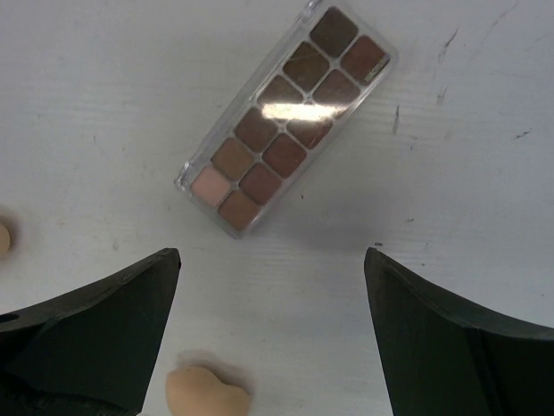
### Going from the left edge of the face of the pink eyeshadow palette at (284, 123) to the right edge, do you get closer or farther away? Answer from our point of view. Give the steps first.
Normal (right, down, forward): x=-0.19, y=0.18, z=-0.96
Result: closer

